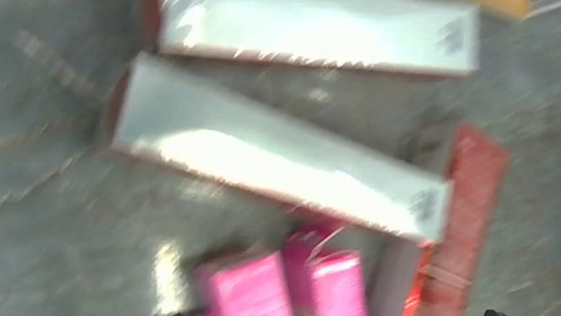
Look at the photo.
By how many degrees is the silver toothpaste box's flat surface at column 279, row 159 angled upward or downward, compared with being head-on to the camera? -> 5 deg up
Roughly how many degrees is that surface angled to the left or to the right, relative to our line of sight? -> 28 deg right
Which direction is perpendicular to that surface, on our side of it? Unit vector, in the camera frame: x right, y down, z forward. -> (0.48, -0.08, -0.87)
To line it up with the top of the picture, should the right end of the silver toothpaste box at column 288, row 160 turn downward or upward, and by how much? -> turn it 21 deg up
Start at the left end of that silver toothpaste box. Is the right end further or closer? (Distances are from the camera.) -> further
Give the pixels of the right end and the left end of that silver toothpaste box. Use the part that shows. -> column 448, row 221 and column 113, row 94
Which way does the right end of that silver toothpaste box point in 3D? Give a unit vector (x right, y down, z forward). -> (0.85, 0.31, 0.43)
